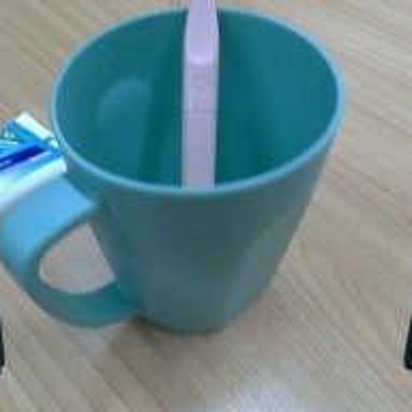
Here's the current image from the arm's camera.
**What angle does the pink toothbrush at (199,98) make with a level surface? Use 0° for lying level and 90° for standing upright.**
46°.

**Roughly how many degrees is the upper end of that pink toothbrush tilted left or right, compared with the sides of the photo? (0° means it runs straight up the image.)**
Right by 1°.

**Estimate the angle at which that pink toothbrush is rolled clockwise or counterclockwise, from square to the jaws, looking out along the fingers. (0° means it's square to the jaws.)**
0°.

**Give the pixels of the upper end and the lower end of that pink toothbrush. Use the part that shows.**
(202,0) and (197,185)

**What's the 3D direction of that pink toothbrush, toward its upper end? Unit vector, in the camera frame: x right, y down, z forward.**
[0.03, -0.99, -0.11]

